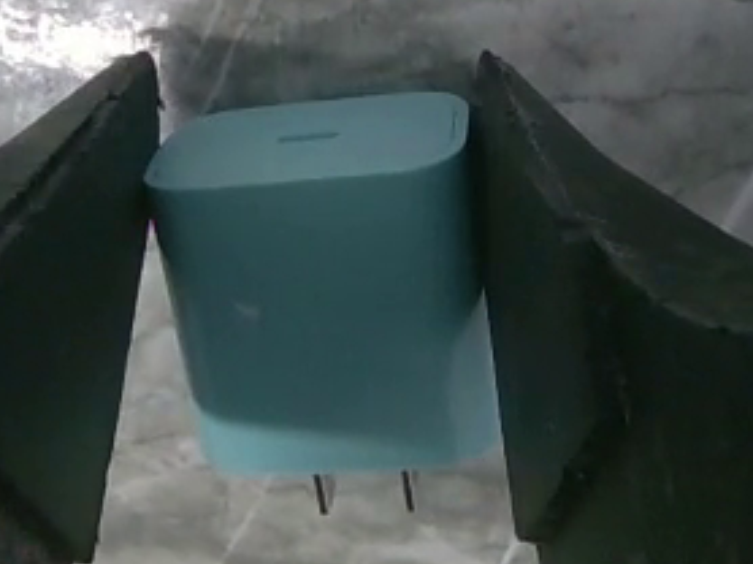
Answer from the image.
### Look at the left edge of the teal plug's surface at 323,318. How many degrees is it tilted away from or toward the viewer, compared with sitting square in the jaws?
4 degrees away from the viewer

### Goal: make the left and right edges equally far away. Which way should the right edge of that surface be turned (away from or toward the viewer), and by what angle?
turn it 7 degrees away from the viewer

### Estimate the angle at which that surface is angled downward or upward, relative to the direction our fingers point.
38 degrees upward

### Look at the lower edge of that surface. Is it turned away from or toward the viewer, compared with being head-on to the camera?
away from the viewer

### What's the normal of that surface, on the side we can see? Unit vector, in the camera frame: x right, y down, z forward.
x=-0.07, y=0.49, z=-0.87

